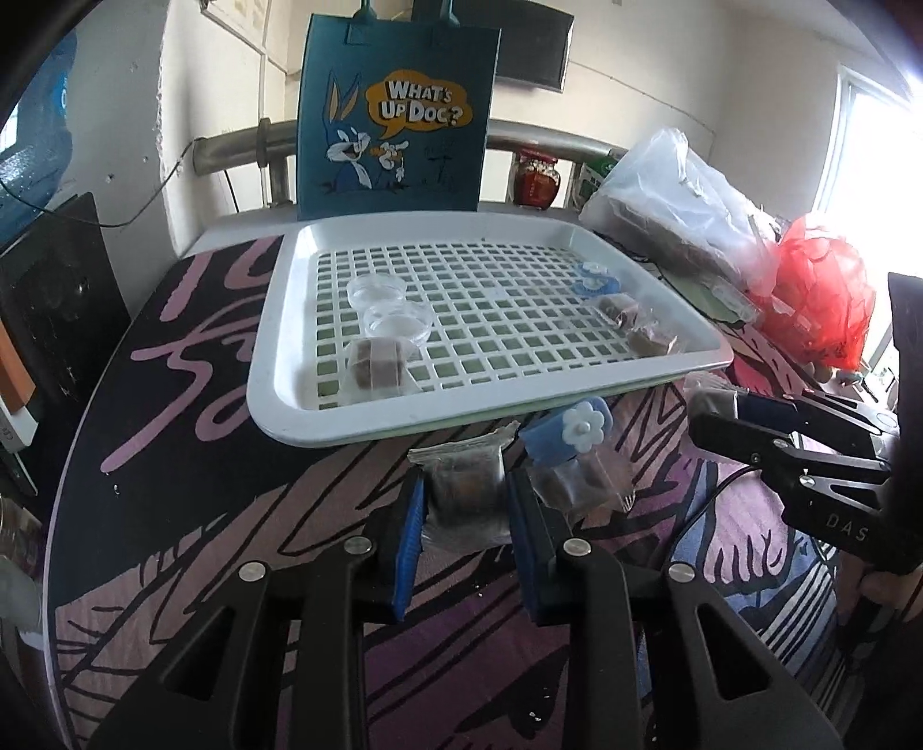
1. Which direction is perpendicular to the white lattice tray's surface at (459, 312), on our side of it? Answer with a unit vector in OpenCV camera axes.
[0.12, -0.74, -0.66]
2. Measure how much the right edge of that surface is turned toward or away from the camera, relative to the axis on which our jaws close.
Away by 6°
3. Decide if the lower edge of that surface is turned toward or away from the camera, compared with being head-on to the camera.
Toward
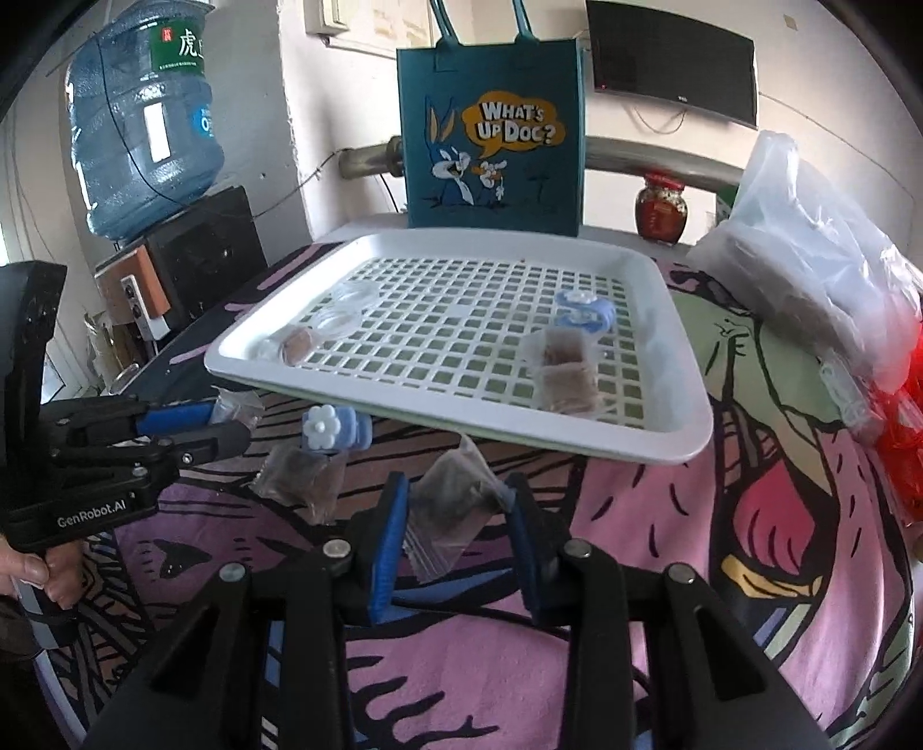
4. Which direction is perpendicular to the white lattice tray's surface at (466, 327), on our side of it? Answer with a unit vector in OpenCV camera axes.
[-0.06, -0.77, -0.64]
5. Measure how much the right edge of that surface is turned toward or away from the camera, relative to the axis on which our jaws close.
Toward by 4°
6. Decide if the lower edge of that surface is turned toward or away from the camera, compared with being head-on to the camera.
Toward
